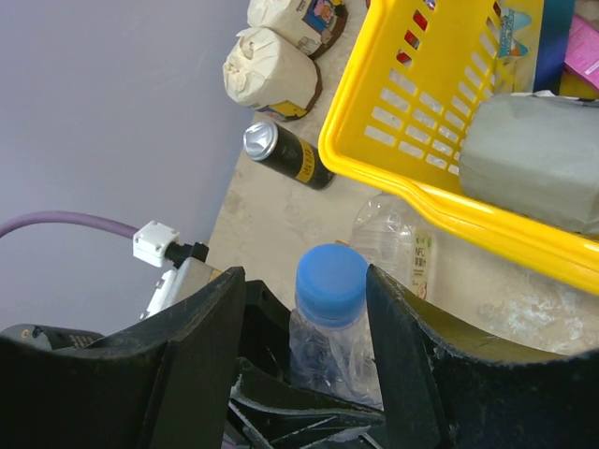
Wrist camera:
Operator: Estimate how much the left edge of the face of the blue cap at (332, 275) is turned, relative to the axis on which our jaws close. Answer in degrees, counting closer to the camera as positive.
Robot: 0
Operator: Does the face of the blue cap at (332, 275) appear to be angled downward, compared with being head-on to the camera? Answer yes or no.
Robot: No
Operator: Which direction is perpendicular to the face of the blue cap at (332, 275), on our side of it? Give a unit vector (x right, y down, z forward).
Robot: (-0.01, -0.60, -0.80)
